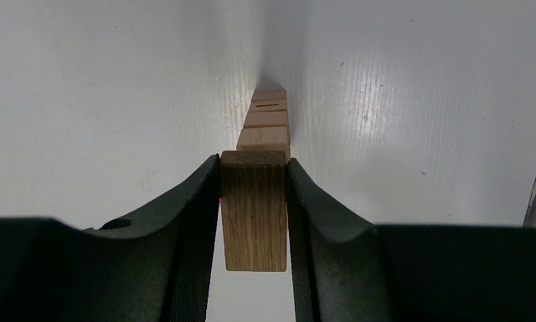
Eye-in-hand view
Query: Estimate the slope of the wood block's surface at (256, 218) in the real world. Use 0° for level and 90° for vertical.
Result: 2°
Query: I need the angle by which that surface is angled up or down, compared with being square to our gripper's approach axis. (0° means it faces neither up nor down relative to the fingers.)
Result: 30° up
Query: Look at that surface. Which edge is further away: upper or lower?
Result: the lower edge
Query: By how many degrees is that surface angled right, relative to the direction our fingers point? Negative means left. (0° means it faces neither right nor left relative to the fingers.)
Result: -1
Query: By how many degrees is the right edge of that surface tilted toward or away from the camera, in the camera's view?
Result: 4° toward the camera
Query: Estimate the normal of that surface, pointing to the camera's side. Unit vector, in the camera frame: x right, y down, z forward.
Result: x=-0.02, y=0.46, z=-0.89
